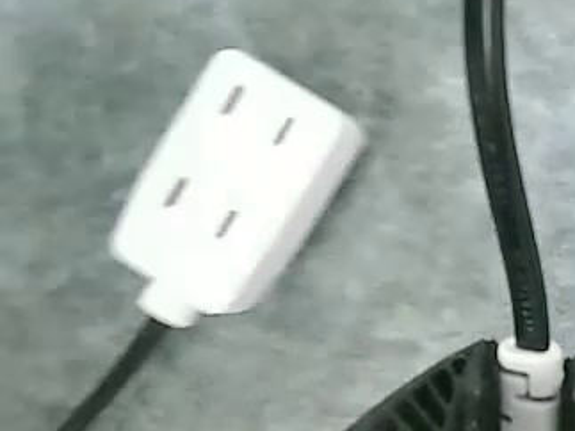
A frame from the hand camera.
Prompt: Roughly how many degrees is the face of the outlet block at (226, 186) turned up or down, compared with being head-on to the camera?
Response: 5 degrees up

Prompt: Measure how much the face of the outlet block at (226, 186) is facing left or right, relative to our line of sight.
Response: 24 degrees left

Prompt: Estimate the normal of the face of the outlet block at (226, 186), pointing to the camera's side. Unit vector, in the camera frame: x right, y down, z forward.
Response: [-0.35, -0.04, -0.94]

